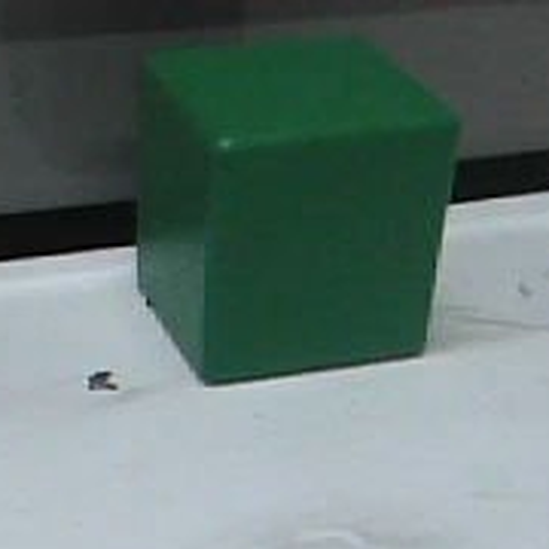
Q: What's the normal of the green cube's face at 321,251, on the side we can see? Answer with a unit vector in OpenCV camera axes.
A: x=0.32, y=0.41, z=-0.85
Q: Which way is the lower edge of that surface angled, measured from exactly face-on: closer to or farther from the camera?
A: farther
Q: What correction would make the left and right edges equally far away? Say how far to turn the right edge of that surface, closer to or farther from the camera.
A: turn it 22° closer to the camera
